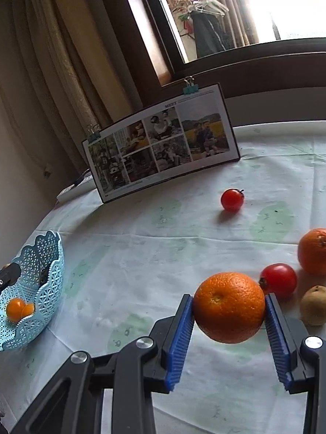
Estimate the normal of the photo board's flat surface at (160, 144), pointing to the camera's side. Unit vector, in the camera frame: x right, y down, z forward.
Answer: [-0.30, 0.35, -0.89]
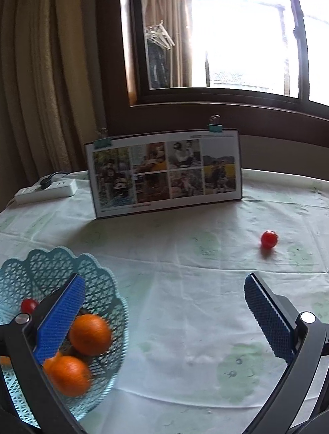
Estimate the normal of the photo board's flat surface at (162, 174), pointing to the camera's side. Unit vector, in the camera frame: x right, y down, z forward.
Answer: [0.12, 0.28, -0.95]
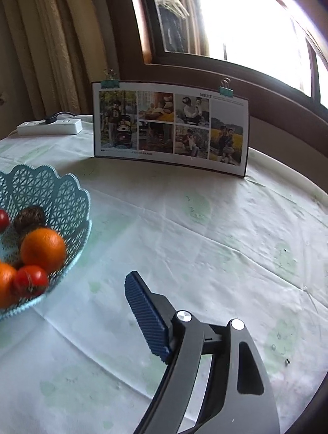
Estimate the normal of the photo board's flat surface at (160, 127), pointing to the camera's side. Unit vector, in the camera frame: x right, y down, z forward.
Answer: [0.01, 0.41, -0.91]
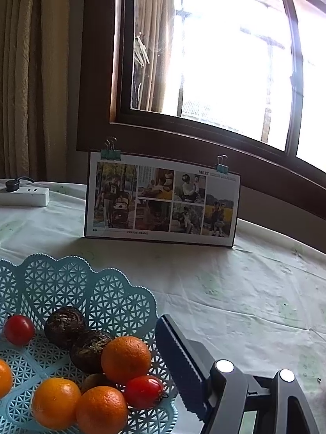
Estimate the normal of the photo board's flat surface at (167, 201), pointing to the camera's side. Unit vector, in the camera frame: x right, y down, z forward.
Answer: [0.34, 0.13, -0.93]
